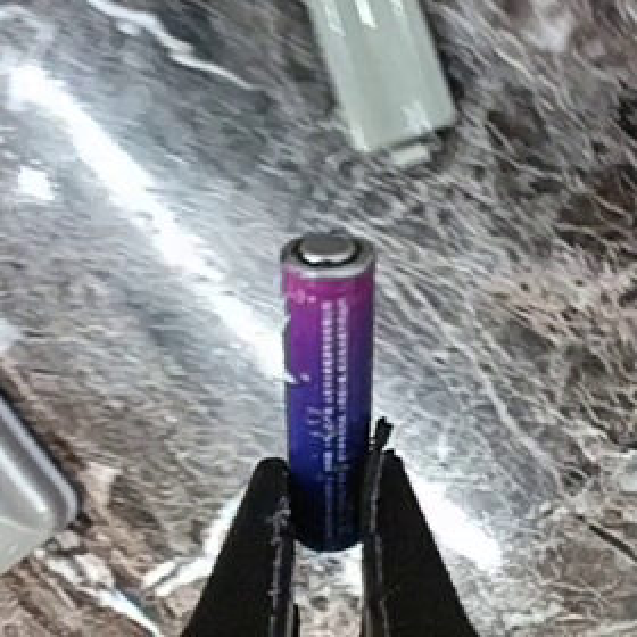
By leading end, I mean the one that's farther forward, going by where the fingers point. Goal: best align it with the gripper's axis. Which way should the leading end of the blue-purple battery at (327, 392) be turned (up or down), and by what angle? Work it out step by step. Ends: upper (326, 235); lower (329, 549)
Axis, lower to upper (right, down, forward): x=-0.01, y=-0.89, z=-0.45
Fingers: x=0.01, y=-0.67, z=0.74
Result: turn it down by 75°
